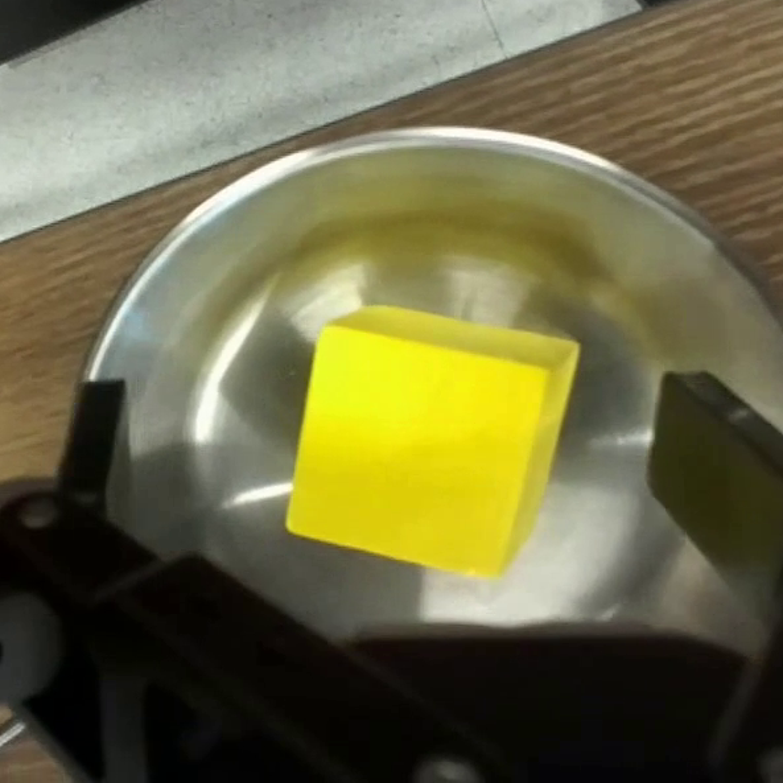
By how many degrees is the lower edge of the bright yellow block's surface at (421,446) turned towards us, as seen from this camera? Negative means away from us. -19
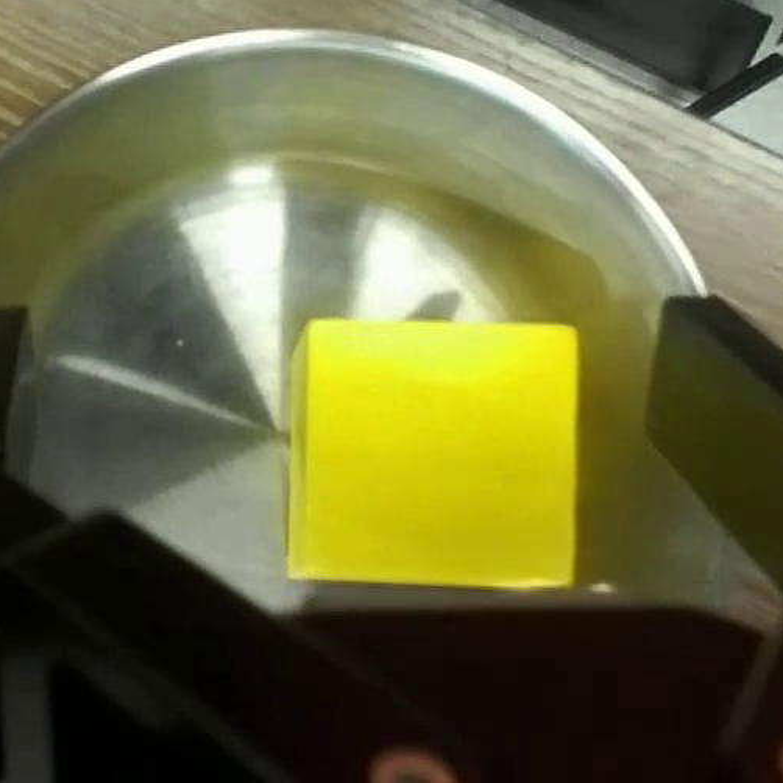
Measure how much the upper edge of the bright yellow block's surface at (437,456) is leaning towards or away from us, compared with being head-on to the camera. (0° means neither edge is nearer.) towards by 8°
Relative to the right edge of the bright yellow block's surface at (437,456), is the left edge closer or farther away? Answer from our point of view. closer
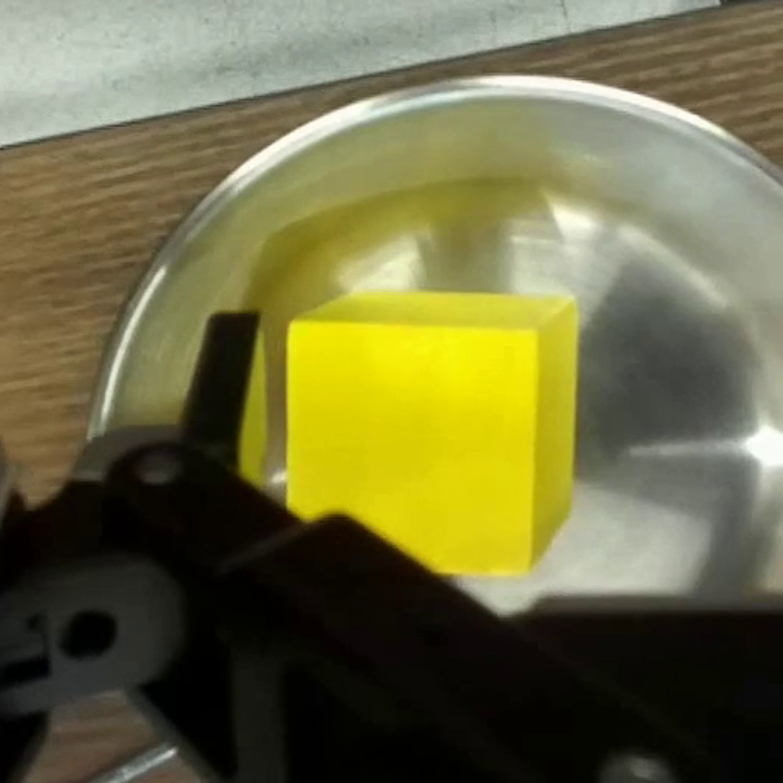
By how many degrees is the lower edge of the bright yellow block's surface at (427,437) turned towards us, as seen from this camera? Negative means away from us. -18
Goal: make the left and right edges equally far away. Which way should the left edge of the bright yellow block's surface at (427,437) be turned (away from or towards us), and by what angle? turn it towards us by 2°
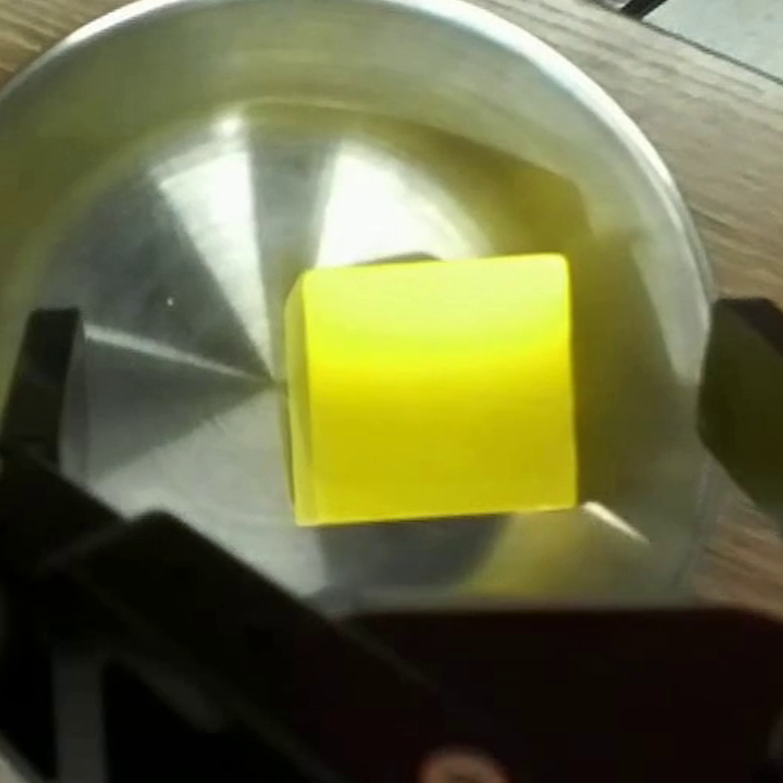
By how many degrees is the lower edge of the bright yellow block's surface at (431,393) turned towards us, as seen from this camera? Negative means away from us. -11
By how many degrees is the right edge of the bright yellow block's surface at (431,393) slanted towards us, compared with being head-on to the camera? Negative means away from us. -14
